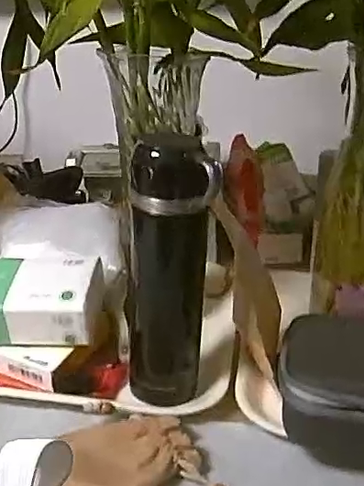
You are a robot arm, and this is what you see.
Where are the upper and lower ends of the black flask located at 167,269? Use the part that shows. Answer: 169,133 and 161,406
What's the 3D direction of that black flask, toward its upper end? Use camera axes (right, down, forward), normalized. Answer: x=0.04, y=-0.90, z=-0.42
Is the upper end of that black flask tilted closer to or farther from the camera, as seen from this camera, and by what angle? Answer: Closer by 28 degrees
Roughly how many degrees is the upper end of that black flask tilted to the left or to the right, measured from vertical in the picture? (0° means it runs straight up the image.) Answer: Right by 2 degrees
